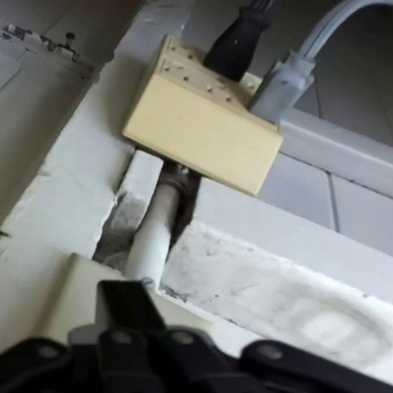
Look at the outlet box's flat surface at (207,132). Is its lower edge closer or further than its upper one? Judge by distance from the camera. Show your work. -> Normal (right, down, forward): [0.31, -0.10, -0.95]
Result: Closer
